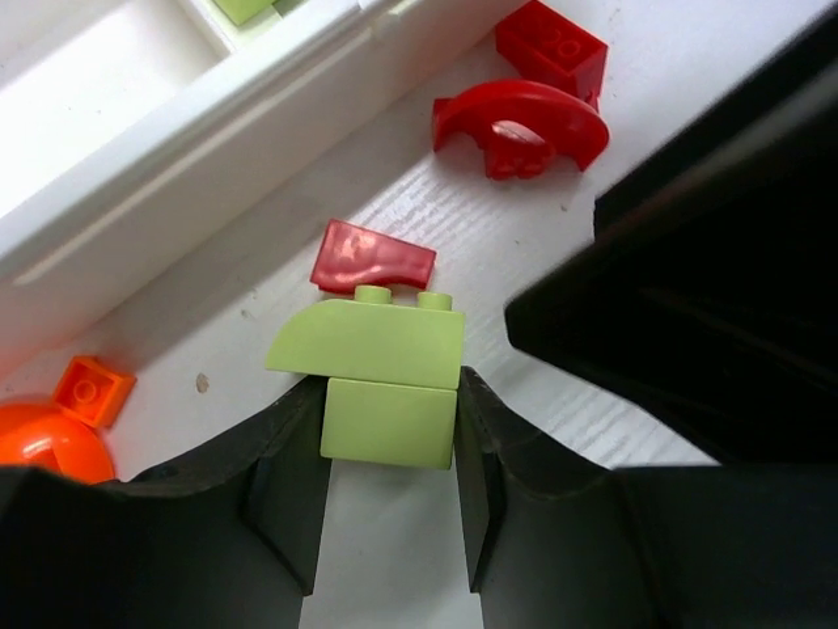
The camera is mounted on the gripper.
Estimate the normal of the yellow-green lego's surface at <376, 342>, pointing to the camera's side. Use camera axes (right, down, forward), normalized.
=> (0.01, -0.09, -1.00)
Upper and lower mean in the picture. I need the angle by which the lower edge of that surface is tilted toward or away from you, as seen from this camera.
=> Toward by 2 degrees.
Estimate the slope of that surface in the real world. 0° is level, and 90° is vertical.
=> 2 degrees.
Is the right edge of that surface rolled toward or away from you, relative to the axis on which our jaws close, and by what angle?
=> Away by 1 degree.
